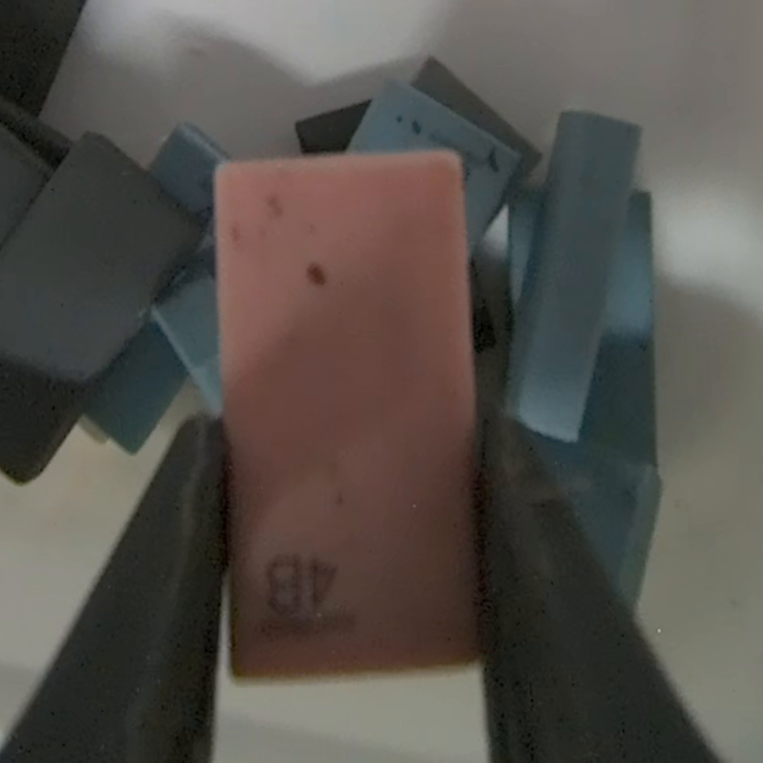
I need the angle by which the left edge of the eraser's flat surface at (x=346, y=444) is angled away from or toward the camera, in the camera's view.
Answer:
3 degrees toward.
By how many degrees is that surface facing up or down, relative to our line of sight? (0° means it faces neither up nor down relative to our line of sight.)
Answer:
15 degrees down.
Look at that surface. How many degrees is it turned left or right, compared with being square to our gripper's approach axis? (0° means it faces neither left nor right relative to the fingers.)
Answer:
3 degrees right.
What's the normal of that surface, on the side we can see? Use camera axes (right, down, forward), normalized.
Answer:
(0.08, 0.20, -0.98)
